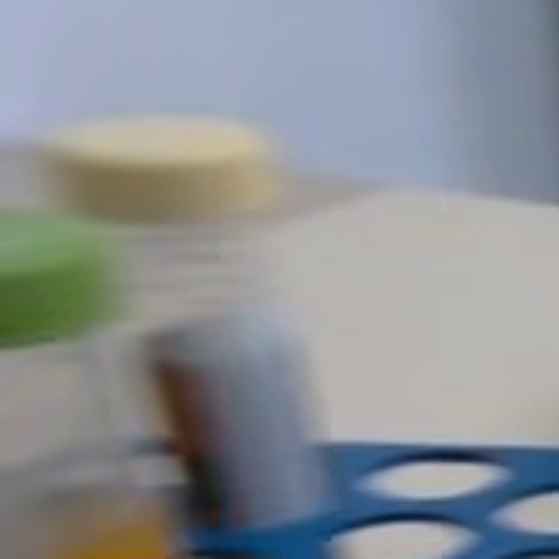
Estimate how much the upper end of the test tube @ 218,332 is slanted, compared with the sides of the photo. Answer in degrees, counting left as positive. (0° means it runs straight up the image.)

16

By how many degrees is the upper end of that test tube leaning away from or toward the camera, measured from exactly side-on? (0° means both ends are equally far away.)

17 degrees toward.

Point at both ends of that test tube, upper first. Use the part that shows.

157,119 and 273,526

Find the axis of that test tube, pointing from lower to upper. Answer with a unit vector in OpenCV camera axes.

x=-0.15, y=-0.95, z=-0.26

